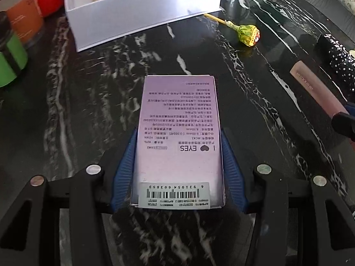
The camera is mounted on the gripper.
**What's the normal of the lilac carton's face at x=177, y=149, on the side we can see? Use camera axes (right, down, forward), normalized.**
x=0.01, y=-0.39, z=-0.92

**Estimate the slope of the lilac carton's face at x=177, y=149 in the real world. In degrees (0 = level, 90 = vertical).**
3 degrees

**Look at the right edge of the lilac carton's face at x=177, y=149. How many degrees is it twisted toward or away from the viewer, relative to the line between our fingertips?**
1 degree toward

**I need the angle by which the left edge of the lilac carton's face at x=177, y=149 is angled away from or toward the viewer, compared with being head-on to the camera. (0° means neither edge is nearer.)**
0 degrees

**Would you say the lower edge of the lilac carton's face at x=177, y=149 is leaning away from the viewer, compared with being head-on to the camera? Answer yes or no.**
no

